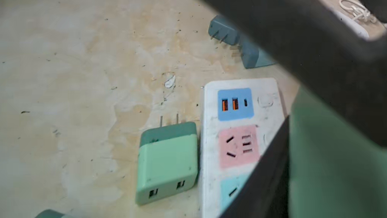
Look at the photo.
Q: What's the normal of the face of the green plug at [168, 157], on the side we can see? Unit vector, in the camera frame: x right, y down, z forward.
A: (0.10, -0.54, -0.83)
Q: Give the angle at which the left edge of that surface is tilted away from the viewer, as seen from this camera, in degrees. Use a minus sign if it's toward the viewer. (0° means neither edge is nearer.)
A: -3
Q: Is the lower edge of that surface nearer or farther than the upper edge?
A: Nearer
